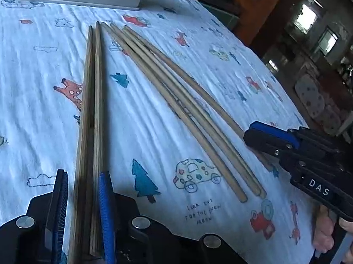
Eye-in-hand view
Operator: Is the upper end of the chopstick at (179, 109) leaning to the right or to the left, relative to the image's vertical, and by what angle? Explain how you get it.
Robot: Ends: upper (103, 22); lower (243, 203)
Result: 38° left
